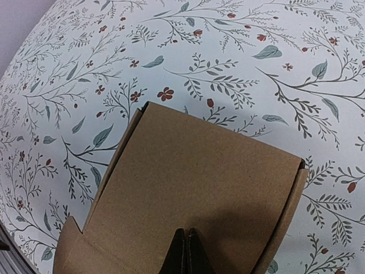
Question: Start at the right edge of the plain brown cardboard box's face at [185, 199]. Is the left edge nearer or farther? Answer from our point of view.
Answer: farther

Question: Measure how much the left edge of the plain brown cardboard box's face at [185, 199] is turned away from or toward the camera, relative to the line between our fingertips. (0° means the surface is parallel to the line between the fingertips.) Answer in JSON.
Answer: {"direction": "away", "degrees": 12}

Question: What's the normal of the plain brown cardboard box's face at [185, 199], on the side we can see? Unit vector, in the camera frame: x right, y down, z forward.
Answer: [-0.22, -0.31, -0.92]

